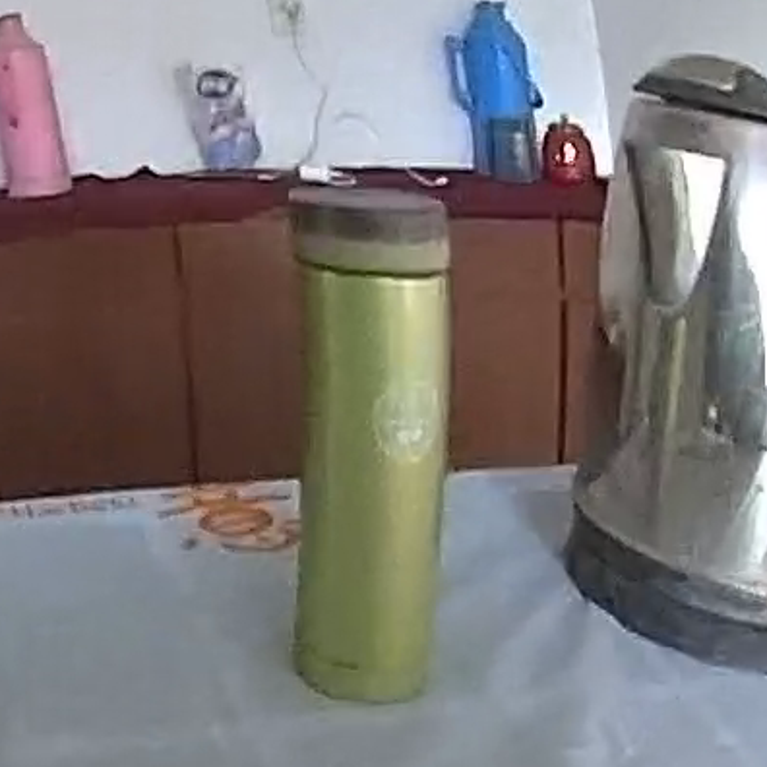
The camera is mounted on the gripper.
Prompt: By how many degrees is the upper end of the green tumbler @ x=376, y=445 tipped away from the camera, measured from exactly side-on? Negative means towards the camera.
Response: -17

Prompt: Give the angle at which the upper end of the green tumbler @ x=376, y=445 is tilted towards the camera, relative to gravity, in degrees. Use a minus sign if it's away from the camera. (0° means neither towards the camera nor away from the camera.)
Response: -2

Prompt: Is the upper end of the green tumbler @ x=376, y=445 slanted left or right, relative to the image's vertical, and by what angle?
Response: right by 2°

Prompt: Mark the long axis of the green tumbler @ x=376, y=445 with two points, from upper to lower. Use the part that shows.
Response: x=371, y=189 and x=356, y=700

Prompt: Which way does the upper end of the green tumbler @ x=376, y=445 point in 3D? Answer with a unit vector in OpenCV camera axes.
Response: [0.06, -0.97, -0.23]

